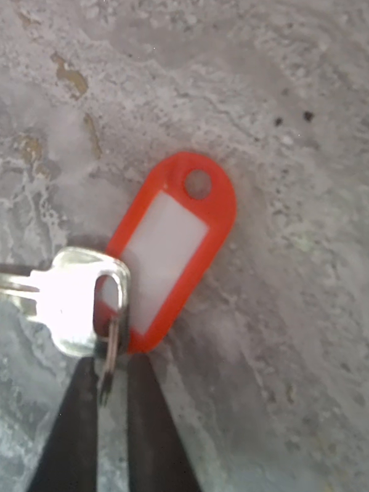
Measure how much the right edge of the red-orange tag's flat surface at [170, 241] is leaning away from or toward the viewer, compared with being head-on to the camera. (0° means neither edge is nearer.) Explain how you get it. Normal (right, down, forward): x=-0.04, y=0.27, z=-0.96
Result: 4 degrees toward the viewer
